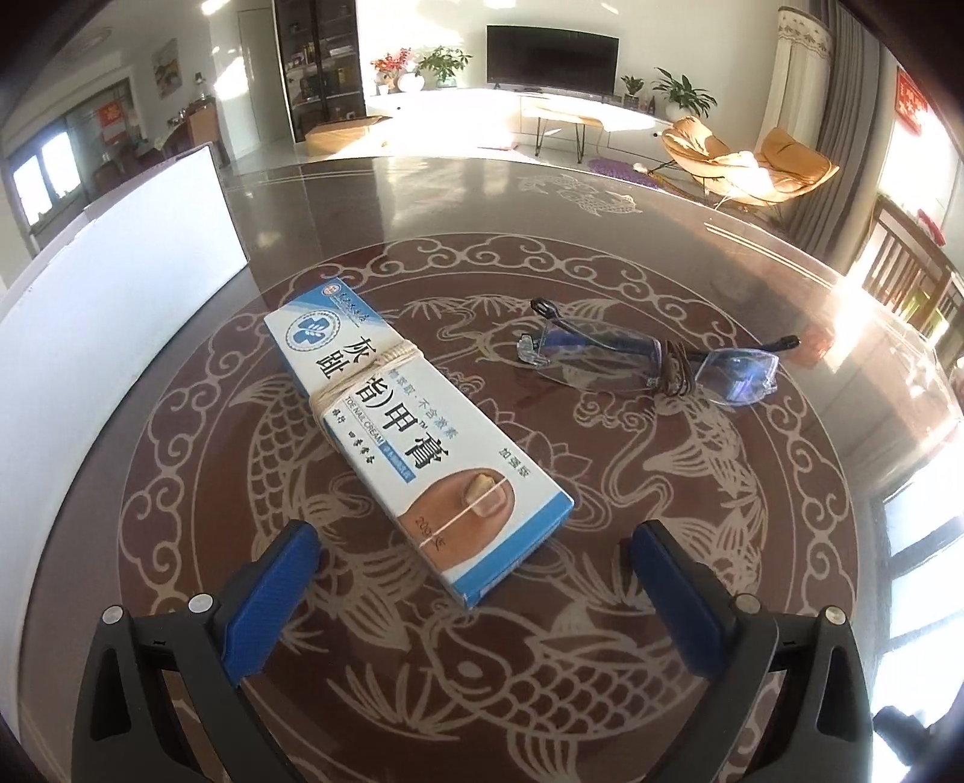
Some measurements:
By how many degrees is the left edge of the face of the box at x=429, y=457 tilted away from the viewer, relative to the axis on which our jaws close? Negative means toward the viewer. 3
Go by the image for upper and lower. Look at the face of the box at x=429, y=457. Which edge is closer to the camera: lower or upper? Lower
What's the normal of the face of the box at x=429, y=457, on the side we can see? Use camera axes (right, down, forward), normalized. x=-0.01, y=-0.63, z=-0.78
